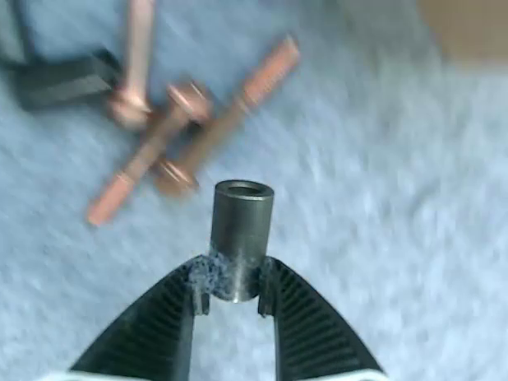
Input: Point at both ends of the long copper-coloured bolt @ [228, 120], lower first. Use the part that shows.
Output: [163, 192] and [297, 43]
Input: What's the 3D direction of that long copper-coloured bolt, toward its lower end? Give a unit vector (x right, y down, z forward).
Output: [-0.68, 0.73, 0.09]
